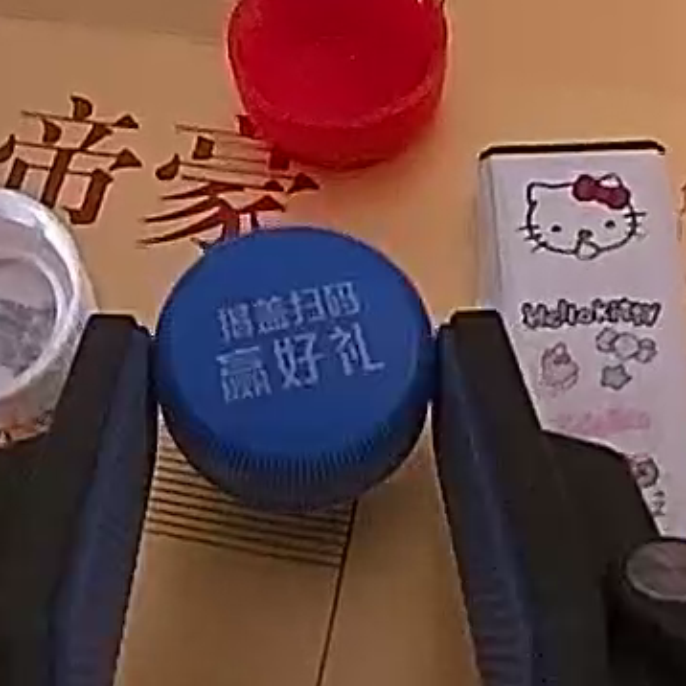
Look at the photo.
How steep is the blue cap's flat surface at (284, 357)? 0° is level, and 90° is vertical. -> 3 degrees
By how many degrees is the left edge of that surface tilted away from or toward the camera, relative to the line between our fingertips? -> away by 1 degree
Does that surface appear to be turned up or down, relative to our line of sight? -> up
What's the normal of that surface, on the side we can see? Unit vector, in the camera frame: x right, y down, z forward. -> [0.01, -0.40, -0.92]
